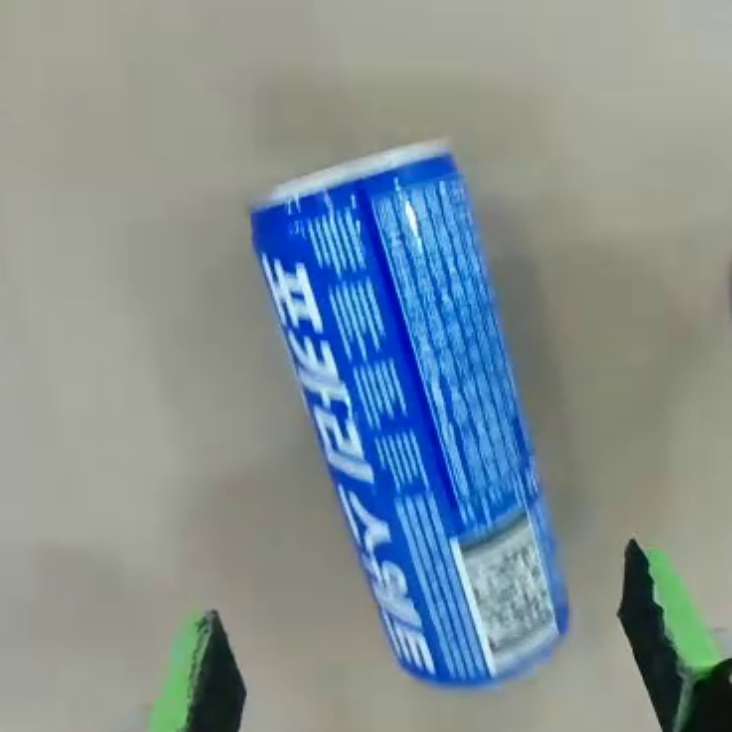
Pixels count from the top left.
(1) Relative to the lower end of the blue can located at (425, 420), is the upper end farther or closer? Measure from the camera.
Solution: closer
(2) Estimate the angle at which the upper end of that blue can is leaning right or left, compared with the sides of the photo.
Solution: left by 14°
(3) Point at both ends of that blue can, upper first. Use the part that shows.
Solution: (359, 159) and (487, 682)
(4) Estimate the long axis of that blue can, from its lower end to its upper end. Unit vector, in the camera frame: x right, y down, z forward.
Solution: x=-0.25, y=-0.95, z=-0.21
